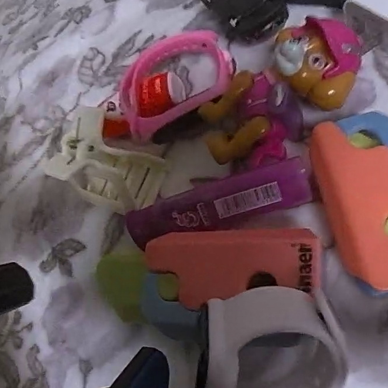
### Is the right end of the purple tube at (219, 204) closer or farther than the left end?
Closer.

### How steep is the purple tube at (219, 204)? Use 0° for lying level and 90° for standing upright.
3°.

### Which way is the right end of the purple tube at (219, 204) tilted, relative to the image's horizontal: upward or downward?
Up.

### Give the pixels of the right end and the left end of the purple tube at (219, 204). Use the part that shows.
(312, 179) and (127, 231)

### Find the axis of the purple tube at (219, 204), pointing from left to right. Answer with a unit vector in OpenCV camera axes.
(0.92, -0.26, -0.29)

